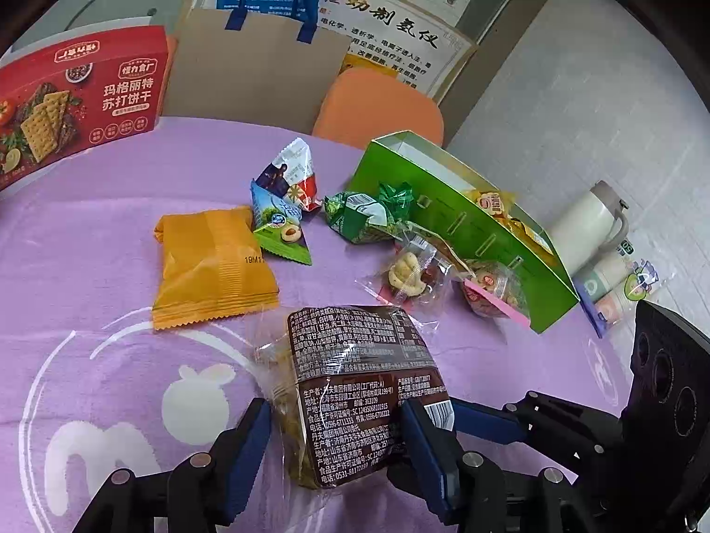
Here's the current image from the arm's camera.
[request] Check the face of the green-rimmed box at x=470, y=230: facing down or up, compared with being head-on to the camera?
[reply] Down
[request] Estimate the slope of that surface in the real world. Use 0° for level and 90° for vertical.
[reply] 89 degrees
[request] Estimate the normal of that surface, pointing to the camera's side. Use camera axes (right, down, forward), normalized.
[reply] x=-0.34, y=0.50, z=-0.79
